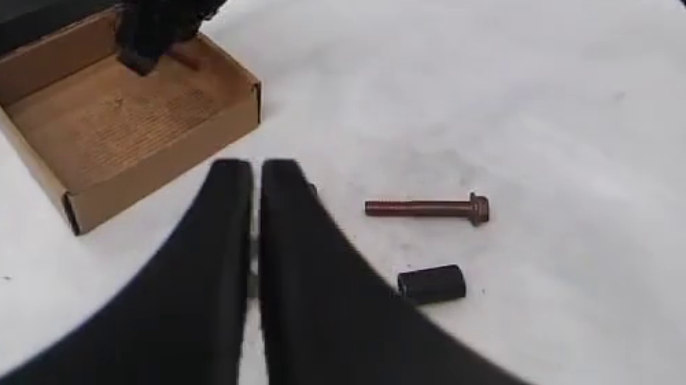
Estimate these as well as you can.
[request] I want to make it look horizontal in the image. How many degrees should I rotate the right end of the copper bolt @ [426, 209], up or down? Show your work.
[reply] Ends: right [489, 210]; left [365, 208]
Result: turn it up by 1°
